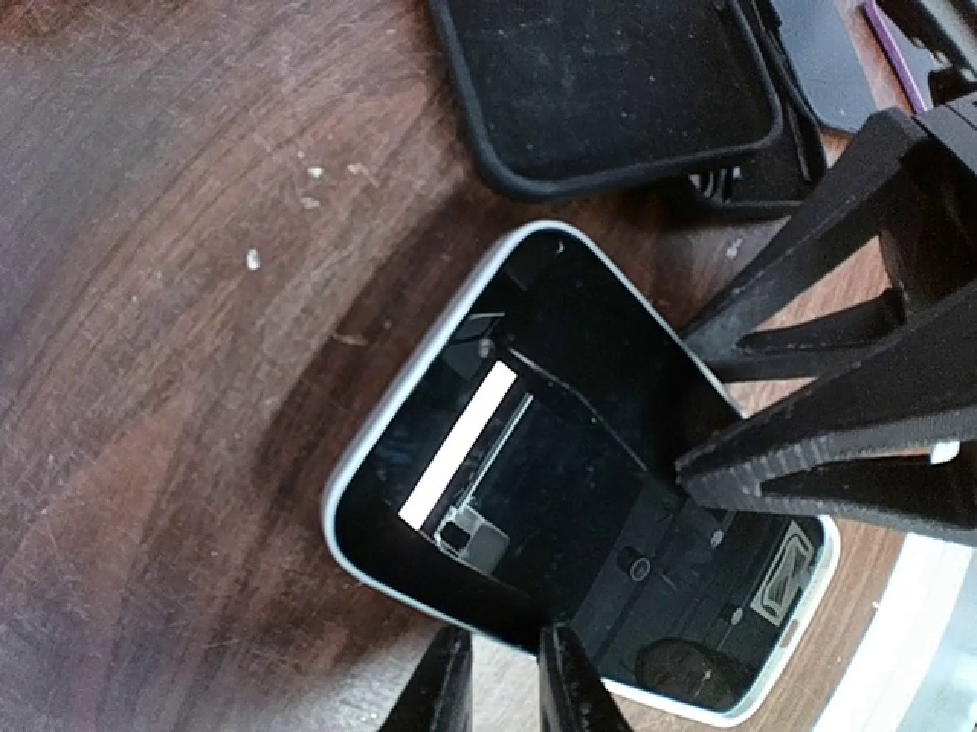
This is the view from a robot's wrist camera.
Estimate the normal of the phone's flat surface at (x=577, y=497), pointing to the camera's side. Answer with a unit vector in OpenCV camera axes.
(0.39, 0.03, -0.92)
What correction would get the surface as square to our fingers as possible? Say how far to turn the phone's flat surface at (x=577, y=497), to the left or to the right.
turn it left by 26°
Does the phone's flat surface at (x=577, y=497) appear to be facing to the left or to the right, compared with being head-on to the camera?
right
